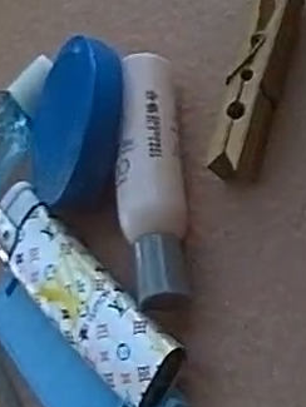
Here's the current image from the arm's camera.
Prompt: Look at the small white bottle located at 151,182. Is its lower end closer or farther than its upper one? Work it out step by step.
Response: Ends: lower 164,311; upper 149,53
Axis, upper to lower (right, down, forward): x=0.05, y=0.94, z=-0.34
Result: Closer.

